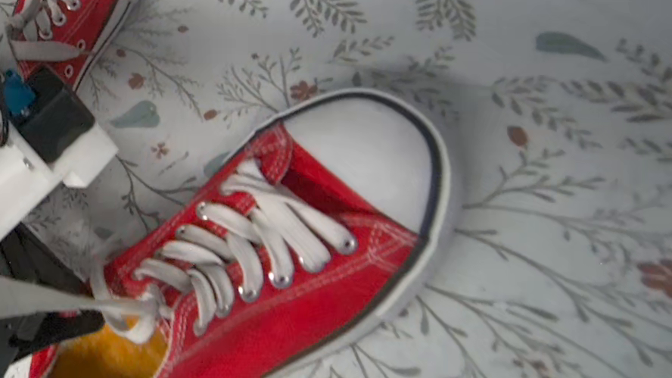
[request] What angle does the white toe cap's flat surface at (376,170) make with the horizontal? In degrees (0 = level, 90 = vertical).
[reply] 3 deg.
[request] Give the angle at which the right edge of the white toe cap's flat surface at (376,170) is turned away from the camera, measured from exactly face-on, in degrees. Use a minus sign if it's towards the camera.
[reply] 6
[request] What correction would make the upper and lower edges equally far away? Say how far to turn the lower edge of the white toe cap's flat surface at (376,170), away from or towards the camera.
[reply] Turn it 15 deg away from the camera.
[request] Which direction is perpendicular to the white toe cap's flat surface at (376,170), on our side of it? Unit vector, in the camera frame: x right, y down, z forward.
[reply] [0.06, -0.23, -0.97]
